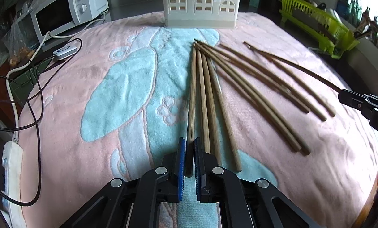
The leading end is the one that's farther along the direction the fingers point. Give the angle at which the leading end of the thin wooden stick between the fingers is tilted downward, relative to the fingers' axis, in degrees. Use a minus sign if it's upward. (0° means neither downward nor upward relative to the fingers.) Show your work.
Ends: upper (194, 45); lower (188, 177)
Axis, lower to upper (right, down, forward): (0.05, -0.81, 0.59)
Fingers: (0.00, -0.32, 0.95)
Result: -35
